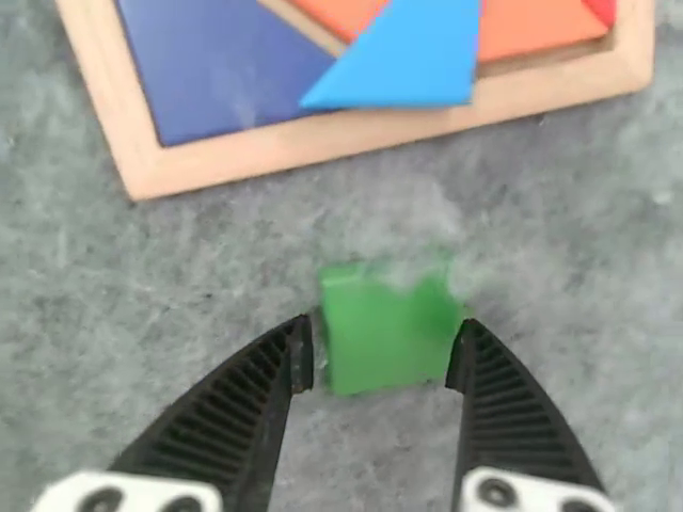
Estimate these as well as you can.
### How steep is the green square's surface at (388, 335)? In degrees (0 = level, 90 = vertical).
4°

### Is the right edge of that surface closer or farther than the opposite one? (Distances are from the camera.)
Farther

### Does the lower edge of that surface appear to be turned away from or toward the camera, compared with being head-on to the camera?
Away from the camera

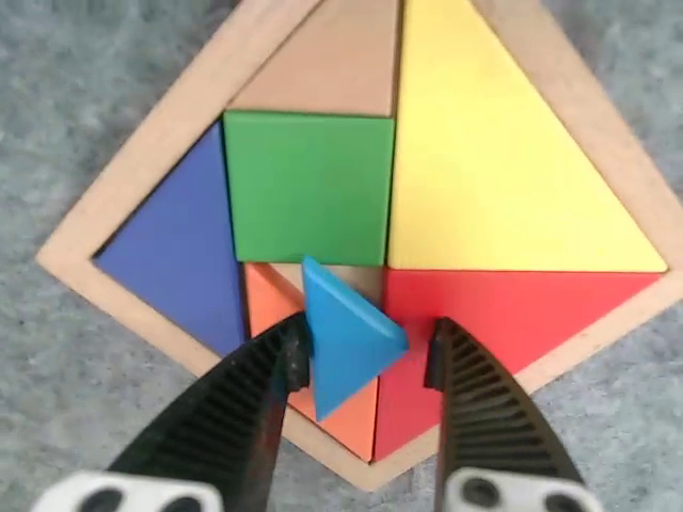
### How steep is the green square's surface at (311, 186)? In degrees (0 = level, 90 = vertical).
1°

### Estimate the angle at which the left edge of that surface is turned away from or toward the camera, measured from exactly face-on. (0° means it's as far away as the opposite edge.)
Away from the camera by 5°

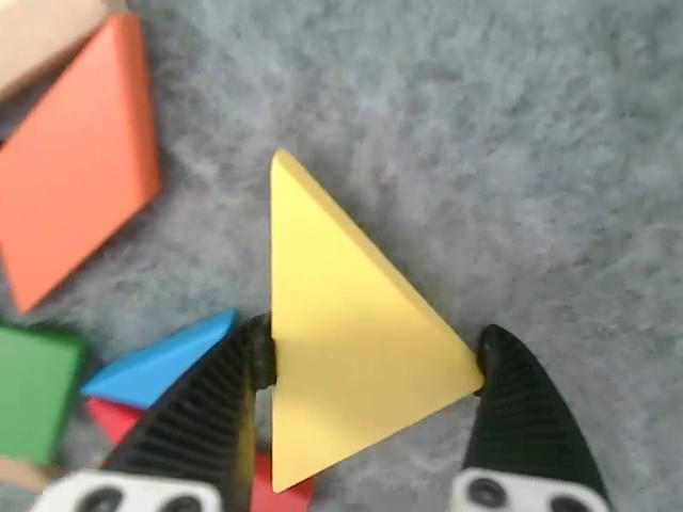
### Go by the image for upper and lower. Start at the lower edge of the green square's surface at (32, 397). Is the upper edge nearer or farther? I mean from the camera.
Nearer

